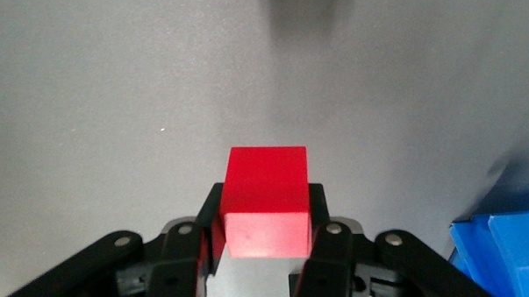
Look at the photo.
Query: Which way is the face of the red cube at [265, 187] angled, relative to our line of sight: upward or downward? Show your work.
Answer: Normal (right, down, forward): [-0.06, -0.70, -0.71]
Result: Up
